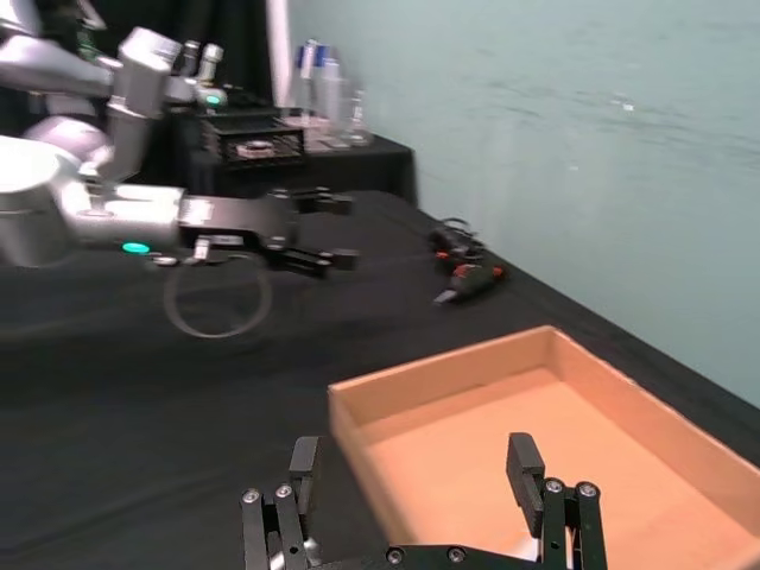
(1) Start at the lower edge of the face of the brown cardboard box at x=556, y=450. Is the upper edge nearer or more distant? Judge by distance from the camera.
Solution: More distant.
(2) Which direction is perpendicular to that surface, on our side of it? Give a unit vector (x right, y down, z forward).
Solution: x=0.03, y=-0.88, z=-0.47
